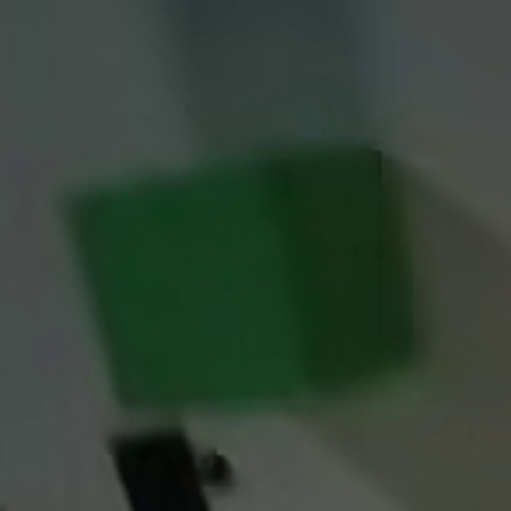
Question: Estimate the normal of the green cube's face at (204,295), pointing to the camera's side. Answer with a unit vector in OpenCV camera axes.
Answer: x=-0.54, y=0.14, z=-0.83

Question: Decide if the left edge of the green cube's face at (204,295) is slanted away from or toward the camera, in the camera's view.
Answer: Away from the camera

